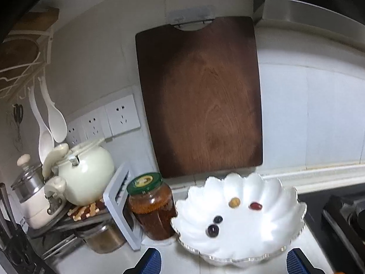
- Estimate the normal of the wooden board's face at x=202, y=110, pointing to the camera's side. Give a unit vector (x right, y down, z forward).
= x=-0.11, y=0.25, z=-0.96
